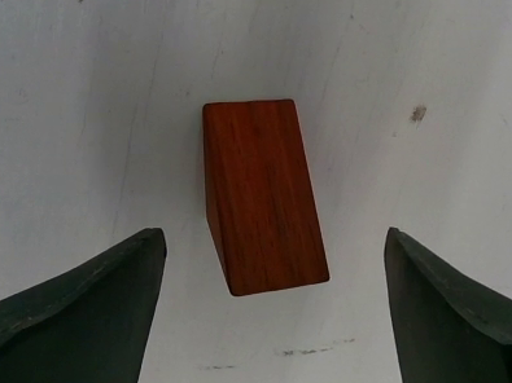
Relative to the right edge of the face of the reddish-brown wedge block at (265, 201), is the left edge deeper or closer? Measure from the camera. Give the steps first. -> Normal (right, down, forward): [0.15, -0.29, -0.95]
Result: closer
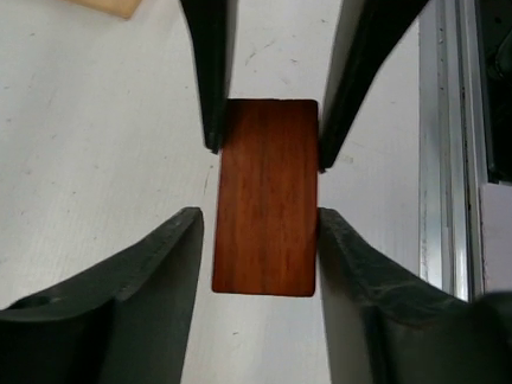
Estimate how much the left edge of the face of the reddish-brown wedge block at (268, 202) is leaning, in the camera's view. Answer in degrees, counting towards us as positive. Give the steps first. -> Normal (right, down, forward): [-0.09, -0.22, -0.97]
Result: -4
